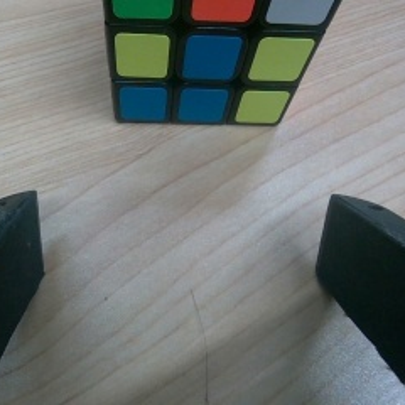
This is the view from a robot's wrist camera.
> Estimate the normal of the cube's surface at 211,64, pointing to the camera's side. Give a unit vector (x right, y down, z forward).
[0.06, 0.88, -0.47]
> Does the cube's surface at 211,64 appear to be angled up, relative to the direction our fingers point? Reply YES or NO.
NO
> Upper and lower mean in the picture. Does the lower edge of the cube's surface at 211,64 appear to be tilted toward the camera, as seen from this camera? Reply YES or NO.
NO
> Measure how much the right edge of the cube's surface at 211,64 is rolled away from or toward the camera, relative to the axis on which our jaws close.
Toward by 1 deg
